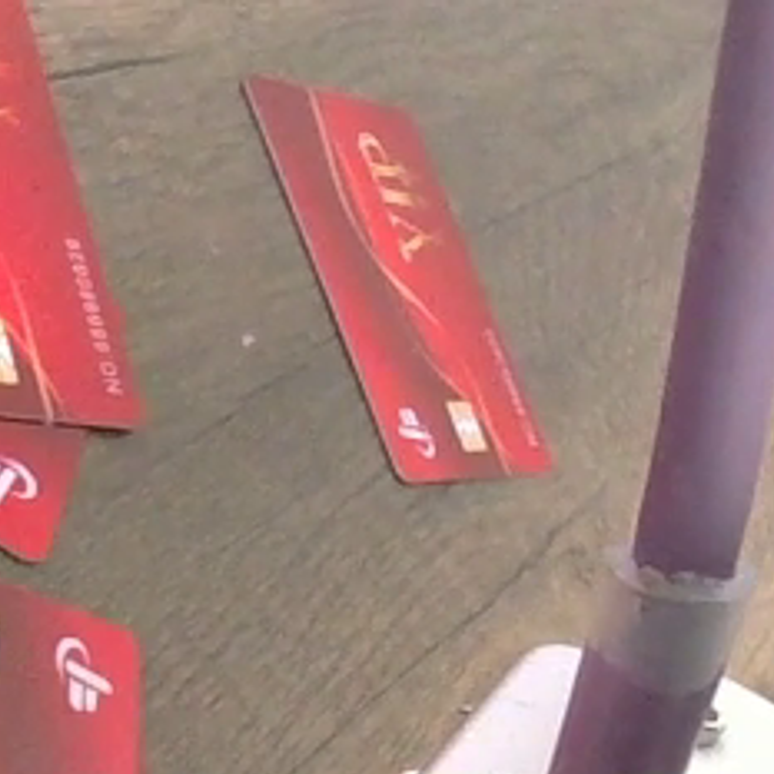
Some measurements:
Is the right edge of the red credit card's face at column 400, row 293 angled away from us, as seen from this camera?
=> yes
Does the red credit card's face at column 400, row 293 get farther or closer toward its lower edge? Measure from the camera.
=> closer
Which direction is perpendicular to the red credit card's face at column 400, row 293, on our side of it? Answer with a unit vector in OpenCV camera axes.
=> [0.70, -0.48, -0.52]
